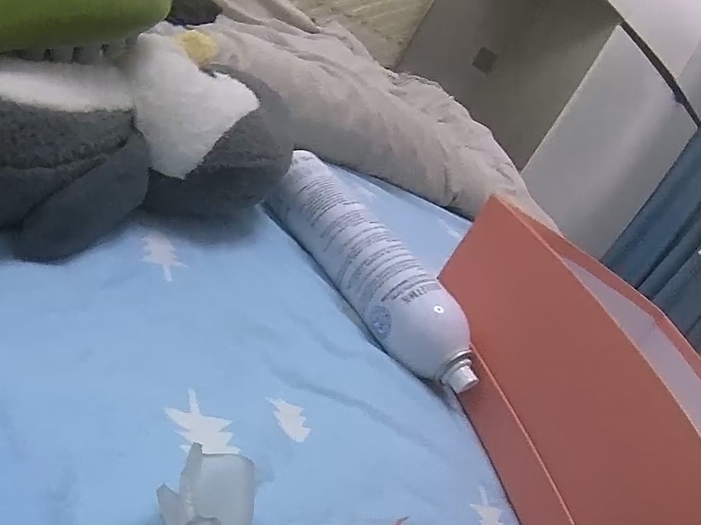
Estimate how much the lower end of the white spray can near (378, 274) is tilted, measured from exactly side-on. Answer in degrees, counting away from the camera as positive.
-30
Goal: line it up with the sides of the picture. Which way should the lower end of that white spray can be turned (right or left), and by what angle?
Turn it 40° left.
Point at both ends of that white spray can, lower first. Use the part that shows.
(468, 389) and (279, 165)
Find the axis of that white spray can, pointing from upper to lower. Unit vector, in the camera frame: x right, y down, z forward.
(0.55, 0.66, -0.51)
